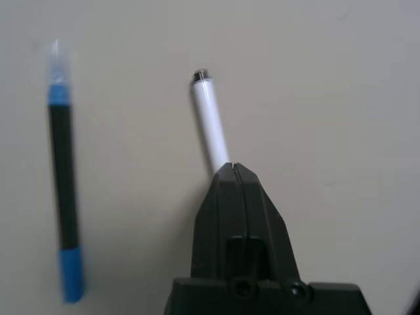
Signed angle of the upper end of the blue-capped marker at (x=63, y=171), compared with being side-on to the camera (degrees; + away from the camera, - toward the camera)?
-8
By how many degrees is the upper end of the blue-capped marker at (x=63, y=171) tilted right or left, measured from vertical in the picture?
4 deg left
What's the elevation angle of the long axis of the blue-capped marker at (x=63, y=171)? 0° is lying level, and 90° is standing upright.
0 deg
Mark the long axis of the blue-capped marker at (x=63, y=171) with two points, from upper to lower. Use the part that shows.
(x=54, y=41) and (x=74, y=302)
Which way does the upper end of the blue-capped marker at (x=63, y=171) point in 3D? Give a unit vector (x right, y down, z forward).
[-0.02, -1.00, -0.09]
